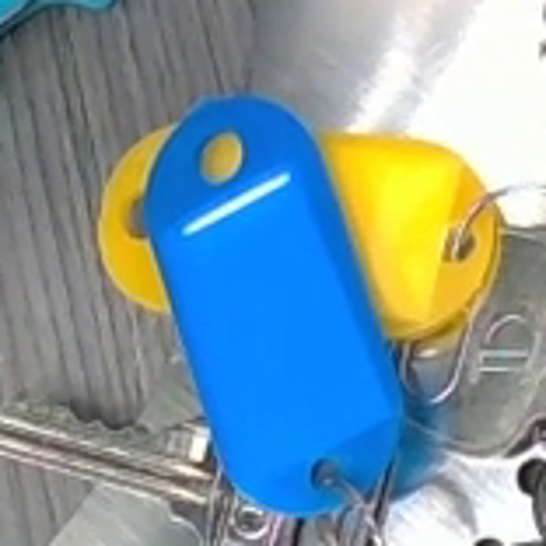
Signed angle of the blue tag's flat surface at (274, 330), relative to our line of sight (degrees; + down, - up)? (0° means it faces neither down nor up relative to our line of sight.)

-11

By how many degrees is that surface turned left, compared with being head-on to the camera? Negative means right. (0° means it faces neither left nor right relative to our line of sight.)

27

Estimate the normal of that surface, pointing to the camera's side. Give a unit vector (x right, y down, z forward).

(-0.45, -0.21, -0.87)

